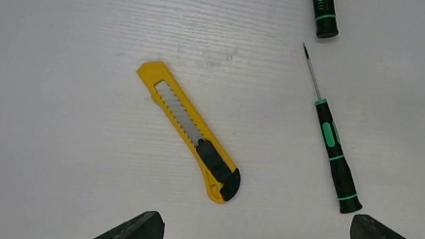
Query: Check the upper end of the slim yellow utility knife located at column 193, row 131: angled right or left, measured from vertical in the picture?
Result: Left.
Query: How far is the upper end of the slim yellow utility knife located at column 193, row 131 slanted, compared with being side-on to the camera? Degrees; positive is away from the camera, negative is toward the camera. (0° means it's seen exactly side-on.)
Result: 8
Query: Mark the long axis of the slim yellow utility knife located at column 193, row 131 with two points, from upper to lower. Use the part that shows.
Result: column 147, row 61 and column 236, row 195
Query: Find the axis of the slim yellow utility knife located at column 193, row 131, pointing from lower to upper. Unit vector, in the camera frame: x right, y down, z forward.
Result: [-0.54, -0.83, 0.14]
